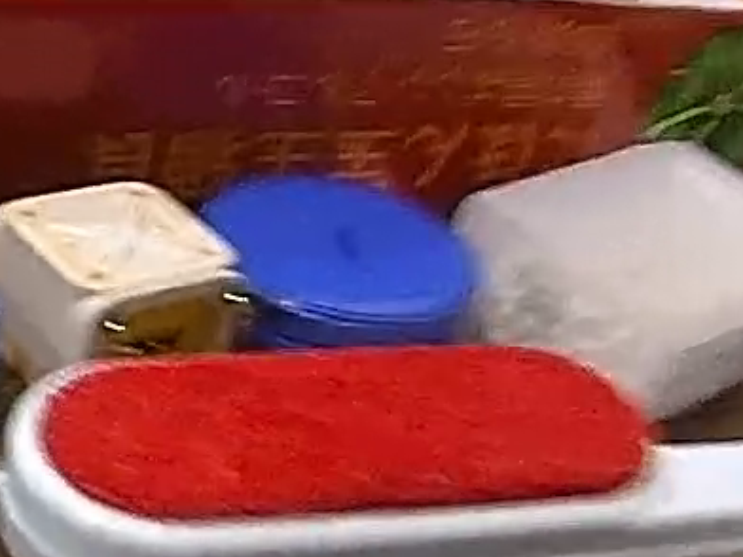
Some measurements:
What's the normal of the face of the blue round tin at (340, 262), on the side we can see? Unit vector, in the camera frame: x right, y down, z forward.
x=0.21, y=-0.85, z=-0.48
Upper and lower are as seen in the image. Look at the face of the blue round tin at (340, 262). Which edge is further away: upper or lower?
The upper edge
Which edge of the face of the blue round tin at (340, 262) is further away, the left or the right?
The right edge
